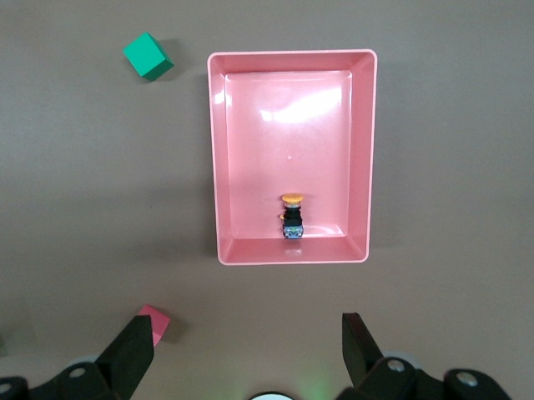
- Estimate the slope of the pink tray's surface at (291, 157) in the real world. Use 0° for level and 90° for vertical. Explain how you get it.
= Normal (right, down, forward): x=-0.03, y=0.22, z=-0.98
Up: x=-0.02, y=0.21, z=-0.98
Result: 0 deg
